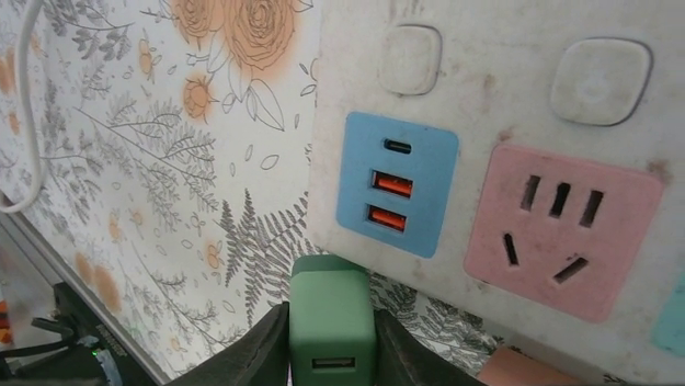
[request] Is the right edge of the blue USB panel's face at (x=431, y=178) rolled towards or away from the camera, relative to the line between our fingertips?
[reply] towards the camera
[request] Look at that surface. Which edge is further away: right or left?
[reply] the left edge
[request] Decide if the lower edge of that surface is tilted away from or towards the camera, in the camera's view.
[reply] away from the camera
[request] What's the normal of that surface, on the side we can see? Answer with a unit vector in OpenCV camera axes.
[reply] (-0.61, 0.17, -0.77)
